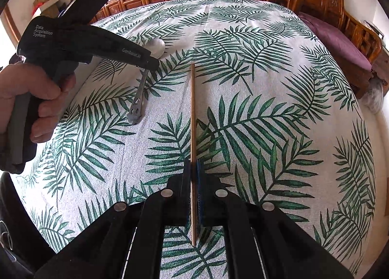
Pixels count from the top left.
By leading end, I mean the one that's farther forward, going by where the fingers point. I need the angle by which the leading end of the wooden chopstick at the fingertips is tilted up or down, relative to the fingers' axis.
47 deg up.
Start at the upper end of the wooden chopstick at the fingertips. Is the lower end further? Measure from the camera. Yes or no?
No.
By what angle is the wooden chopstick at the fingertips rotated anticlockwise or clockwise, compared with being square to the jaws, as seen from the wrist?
1 deg anticlockwise.
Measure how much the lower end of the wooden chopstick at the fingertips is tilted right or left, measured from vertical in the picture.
1 deg right.
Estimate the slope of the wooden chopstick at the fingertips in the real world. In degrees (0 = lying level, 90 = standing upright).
0 deg.
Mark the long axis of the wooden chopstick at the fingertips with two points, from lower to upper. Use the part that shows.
(194, 246) and (192, 63)
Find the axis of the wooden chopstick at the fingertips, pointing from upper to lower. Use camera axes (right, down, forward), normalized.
x=0.01, y=0.91, z=-0.41
